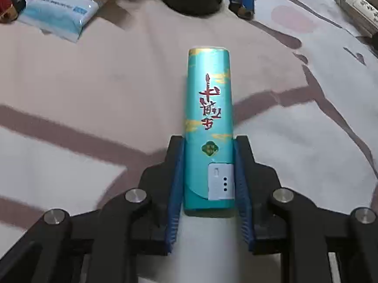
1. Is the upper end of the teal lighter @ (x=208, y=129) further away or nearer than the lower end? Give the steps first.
Ends: upper (x=207, y=47); lower (x=209, y=210)
Axis, lower to upper (right, down, forward): x=0.02, y=-0.96, z=0.27
Result: Further away.
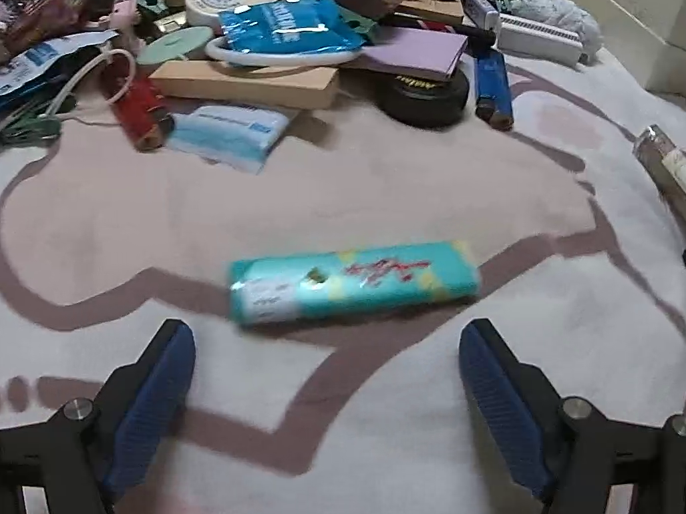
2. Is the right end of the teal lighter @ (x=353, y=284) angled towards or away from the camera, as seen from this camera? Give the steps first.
Ends: right (x=478, y=267); left (x=227, y=296)
Axis, left to right (right, down, forward): x=0.98, y=-0.10, z=0.17
Result: Away.
